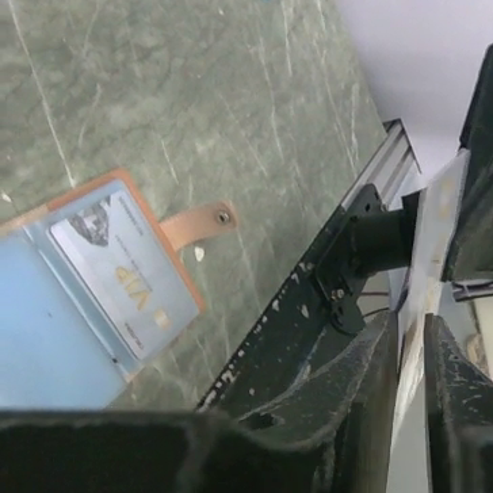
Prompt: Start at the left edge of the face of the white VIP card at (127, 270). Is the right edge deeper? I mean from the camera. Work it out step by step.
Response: Normal (right, down, forward): x=0.78, y=-0.20, z=-0.59
Result: Yep

